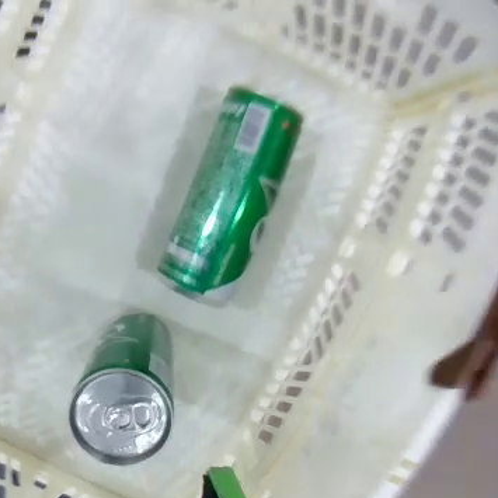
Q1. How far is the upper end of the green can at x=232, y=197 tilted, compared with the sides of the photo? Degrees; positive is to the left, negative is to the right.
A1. -22

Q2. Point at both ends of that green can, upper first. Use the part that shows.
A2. x=270, y=98 and x=192, y=295

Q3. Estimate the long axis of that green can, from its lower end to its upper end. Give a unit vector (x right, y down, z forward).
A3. [0.40, -0.91, -0.06]

